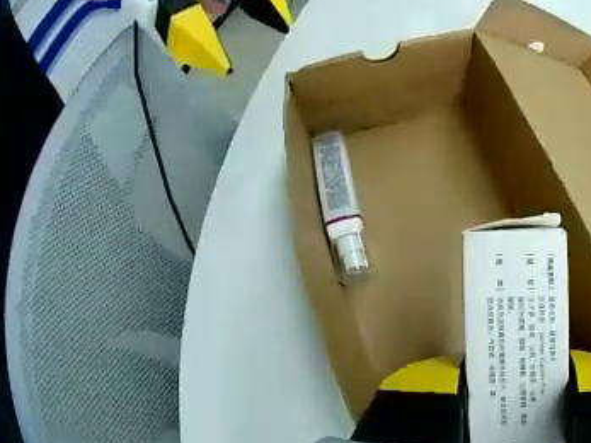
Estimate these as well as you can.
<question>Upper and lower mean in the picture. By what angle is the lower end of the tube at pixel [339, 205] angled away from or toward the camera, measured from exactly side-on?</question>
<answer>toward the camera by 25°</answer>
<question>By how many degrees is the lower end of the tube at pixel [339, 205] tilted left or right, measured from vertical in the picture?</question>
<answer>right by 13°</answer>
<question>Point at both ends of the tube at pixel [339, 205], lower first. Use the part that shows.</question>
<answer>[358, 276] and [325, 132]</answer>
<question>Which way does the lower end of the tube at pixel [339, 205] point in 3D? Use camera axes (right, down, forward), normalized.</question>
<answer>[0.17, 0.90, -0.40]</answer>
